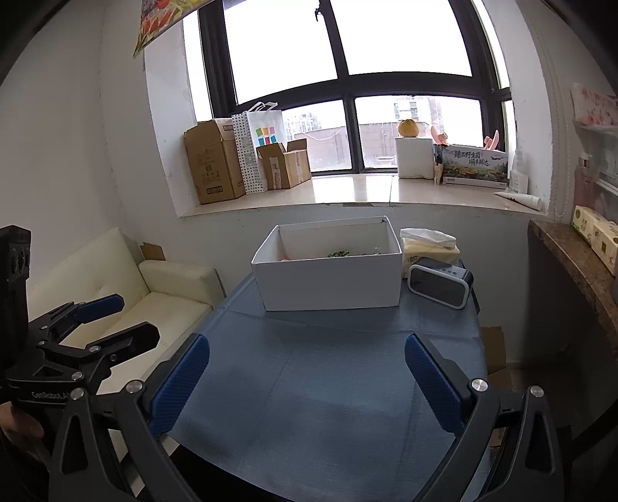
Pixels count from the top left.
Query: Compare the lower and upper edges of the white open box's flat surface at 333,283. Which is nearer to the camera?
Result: Upper.
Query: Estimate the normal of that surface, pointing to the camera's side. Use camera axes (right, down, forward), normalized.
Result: [-0.13, 0.45, -0.88]
